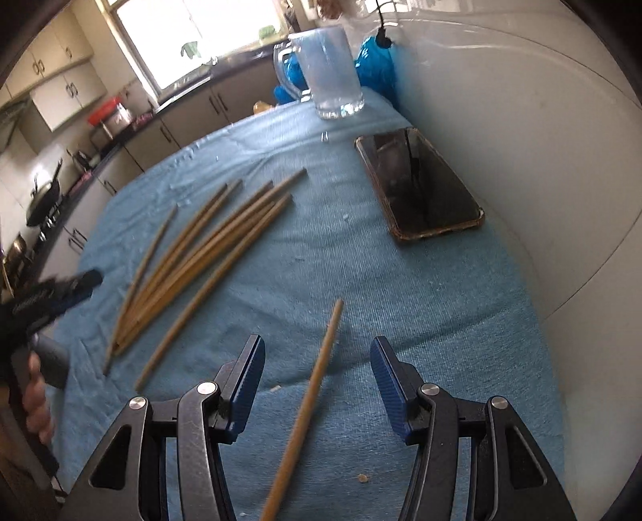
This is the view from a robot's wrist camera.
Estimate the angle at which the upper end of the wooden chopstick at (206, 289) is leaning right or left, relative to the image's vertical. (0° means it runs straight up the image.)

right by 39 degrees

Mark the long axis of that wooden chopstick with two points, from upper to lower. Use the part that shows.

(290, 195) and (135, 389)

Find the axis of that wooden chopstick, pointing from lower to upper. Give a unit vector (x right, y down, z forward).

[0.59, -0.74, 0.33]

